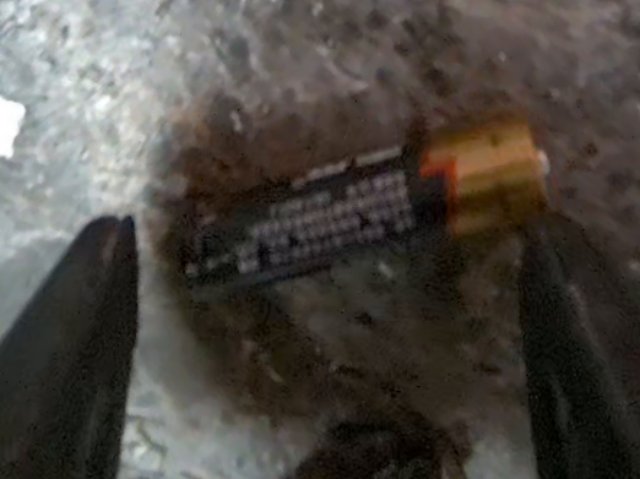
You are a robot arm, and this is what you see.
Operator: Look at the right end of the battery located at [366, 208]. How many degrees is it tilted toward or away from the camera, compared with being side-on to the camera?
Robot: 3° toward
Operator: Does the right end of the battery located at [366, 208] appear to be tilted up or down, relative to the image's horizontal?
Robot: Up
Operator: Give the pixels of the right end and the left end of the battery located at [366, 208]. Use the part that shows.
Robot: [548, 160] and [180, 257]
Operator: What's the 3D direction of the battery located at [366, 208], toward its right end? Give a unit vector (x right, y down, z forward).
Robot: (0.97, -0.21, -0.10)
